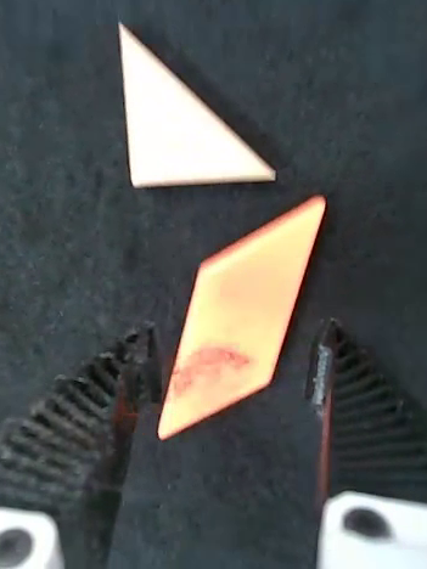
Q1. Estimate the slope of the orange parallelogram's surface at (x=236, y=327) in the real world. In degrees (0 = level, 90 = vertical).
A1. 1 deg

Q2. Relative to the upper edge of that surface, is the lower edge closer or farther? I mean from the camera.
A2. farther

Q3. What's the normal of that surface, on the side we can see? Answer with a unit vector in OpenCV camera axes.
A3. (-0.02, 0.24, -0.97)

